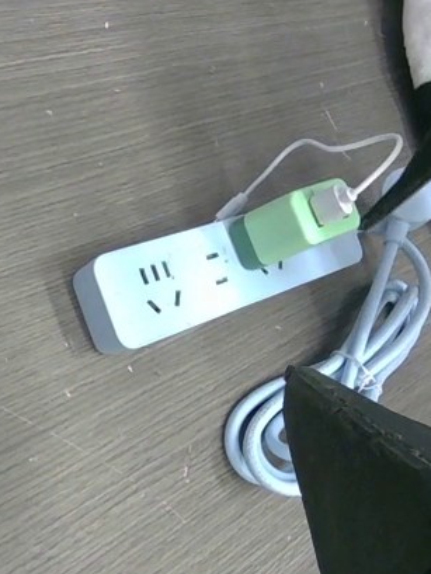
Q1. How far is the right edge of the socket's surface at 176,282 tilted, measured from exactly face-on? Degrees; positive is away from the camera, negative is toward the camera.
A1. 35

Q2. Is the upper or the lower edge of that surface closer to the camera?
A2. Lower.

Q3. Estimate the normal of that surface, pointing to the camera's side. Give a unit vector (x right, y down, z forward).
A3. [0.60, -0.23, -0.76]

